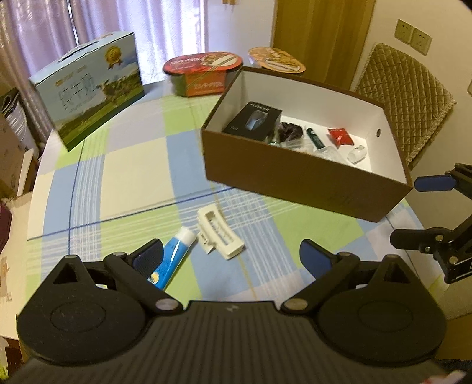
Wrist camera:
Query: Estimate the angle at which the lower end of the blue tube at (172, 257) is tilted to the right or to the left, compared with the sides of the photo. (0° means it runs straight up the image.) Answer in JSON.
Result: {"direction": "left", "degrees": 28}
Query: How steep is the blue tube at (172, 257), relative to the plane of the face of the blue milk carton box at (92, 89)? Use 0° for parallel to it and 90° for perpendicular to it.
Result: 9 degrees
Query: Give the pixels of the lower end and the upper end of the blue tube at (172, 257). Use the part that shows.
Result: (157, 287) and (188, 228)
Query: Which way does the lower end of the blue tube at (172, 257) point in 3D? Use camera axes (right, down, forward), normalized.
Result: [-0.42, 0.82, -0.38]
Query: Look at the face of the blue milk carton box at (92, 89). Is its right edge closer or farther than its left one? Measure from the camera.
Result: farther
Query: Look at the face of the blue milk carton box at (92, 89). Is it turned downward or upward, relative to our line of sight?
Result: down
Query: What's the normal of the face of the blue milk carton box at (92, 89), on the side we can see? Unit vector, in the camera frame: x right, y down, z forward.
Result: [0.83, 0.50, -0.26]
